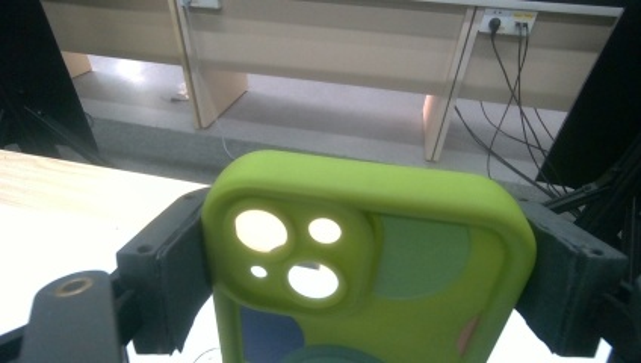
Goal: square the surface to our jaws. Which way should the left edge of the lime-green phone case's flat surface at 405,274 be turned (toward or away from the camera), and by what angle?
Turn it 6 deg toward the camera
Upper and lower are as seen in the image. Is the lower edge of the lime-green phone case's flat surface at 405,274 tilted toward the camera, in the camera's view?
Nope
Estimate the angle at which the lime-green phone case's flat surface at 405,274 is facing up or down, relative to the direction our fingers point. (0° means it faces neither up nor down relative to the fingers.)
4 deg down
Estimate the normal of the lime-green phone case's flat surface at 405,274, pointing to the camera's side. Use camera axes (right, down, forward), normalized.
(-0.10, 0.37, -0.92)
